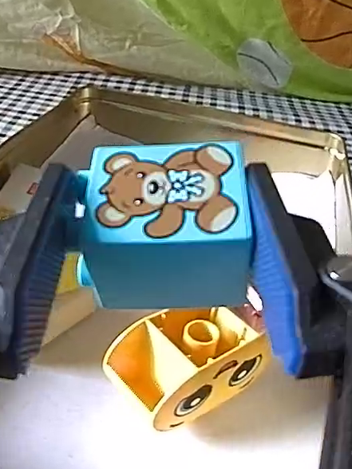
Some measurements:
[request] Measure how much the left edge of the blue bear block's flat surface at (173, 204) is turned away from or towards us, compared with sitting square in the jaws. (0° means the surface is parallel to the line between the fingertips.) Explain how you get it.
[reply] Normal (right, down, forward): x=-0.02, y=-0.43, z=-0.90
Line between the fingertips: x=1.00, y=-0.01, z=0.06
Result: 4 degrees away.
